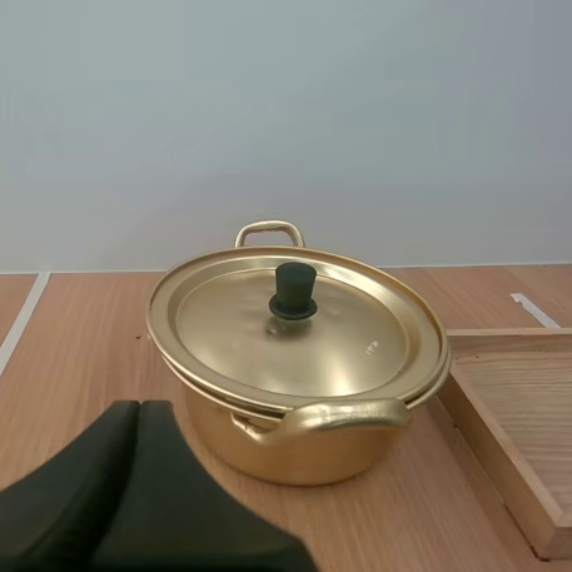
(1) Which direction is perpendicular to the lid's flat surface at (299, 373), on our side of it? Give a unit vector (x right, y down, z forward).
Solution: [0.09, -0.88, -0.47]
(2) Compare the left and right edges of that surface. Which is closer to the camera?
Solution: Left
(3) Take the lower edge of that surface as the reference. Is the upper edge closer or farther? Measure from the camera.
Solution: Farther
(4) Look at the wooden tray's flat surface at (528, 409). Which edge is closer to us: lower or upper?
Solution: Lower
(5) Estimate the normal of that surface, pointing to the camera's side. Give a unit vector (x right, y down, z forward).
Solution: [0.07, -0.88, -0.48]
